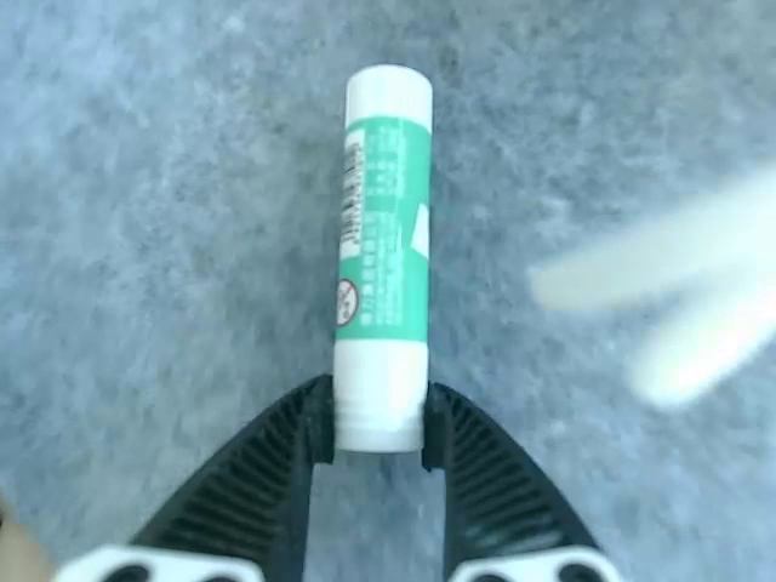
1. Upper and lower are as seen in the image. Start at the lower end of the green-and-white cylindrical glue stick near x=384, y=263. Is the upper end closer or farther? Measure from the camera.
Farther.
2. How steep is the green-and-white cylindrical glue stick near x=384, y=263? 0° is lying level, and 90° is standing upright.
3°.
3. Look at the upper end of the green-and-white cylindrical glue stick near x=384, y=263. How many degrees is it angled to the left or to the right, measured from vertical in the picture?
Right by 3°.
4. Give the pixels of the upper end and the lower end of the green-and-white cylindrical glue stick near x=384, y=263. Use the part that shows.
x=393, y=65 and x=375, y=452
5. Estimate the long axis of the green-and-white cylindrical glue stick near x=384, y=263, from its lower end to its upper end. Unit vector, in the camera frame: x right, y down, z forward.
(0.05, -1.00, 0.08)
